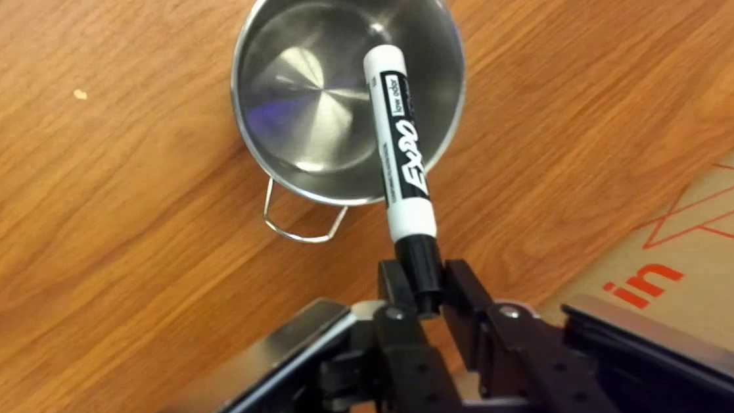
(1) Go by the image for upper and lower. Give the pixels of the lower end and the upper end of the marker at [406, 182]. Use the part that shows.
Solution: [431, 313] and [380, 45]
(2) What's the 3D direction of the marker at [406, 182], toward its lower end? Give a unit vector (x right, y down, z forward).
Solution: (0.14, 0.90, -0.41)
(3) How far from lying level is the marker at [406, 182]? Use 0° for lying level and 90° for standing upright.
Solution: 36 degrees.
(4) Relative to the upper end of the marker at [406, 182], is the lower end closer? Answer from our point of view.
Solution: Yep.
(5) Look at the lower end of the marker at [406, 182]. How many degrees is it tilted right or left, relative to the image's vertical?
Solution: 11 degrees right.
